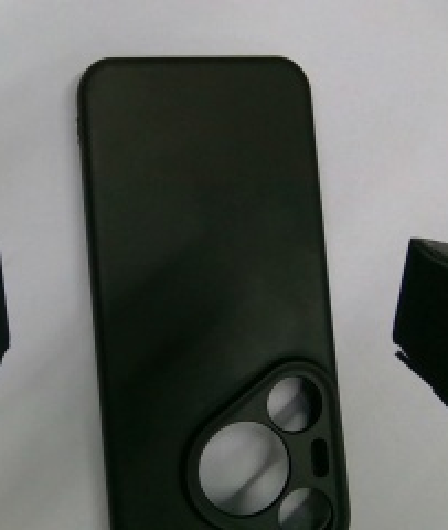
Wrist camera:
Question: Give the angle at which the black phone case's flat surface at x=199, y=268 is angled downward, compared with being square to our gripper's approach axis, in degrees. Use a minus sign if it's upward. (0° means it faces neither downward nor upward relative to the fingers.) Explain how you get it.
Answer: Normal (right, down, forward): [0.25, -0.04, -0.97]
Fingers: [-0.10, -0.30, 0.95]
Result: -20

